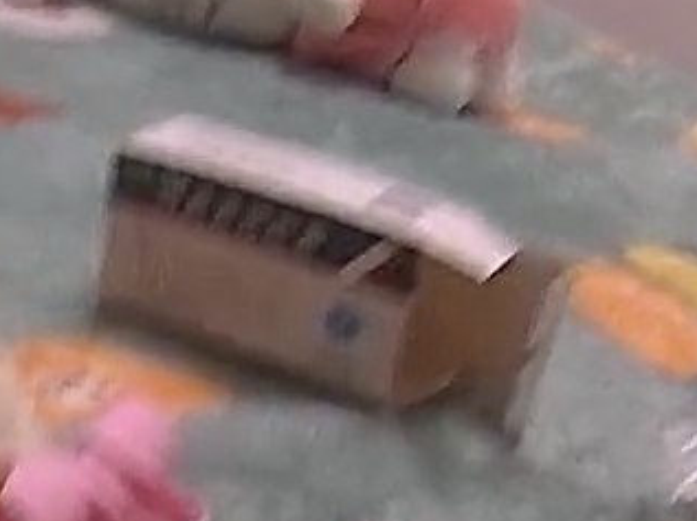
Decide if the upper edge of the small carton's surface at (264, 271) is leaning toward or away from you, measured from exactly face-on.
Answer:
Toward me.
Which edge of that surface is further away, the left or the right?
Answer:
The left edge.
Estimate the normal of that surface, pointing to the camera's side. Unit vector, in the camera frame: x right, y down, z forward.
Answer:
(-0.33, 0.24, -0.91)
